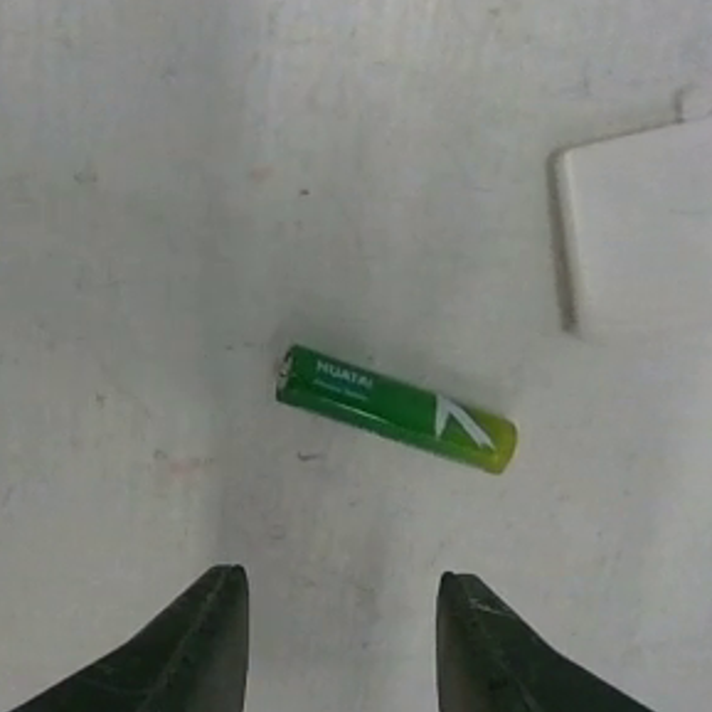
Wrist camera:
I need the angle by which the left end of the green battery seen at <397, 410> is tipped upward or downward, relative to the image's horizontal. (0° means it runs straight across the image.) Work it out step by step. Ends: left <280, 370>; right <514, 450>
Result: 19 deg upward
